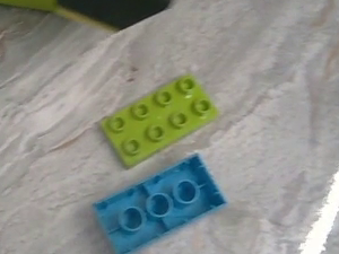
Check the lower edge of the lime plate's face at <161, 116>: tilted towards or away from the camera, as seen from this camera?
Towards the camera.
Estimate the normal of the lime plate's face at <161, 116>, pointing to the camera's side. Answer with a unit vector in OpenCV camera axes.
x=0.13, y=-0.36, z=-0.92
